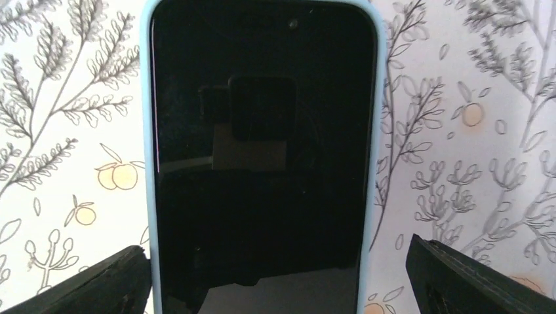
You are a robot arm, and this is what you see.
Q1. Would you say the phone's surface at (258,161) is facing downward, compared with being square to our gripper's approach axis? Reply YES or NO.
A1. NO

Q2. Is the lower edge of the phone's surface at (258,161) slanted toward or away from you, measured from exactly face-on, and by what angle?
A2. Away by 11 degrees

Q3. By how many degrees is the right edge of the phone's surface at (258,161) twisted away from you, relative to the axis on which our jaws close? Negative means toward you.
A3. 10

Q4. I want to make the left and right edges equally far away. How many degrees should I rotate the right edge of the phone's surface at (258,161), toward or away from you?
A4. Turn it toward me by 4 degrees

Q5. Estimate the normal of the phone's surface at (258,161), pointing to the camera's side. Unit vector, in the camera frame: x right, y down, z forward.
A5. [0.13, 0.18, -0.97]

